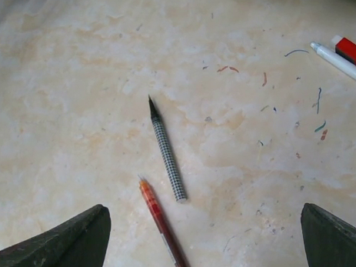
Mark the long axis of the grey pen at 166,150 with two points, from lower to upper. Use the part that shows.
182,202 and 148,96

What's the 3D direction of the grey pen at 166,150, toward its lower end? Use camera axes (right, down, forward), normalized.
[0.28, 0.84, -0.47]

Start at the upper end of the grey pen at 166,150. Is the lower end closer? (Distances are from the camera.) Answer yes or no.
Yes.

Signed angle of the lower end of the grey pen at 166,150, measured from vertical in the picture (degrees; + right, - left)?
18

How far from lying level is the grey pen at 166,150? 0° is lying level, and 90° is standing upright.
0 degrees.

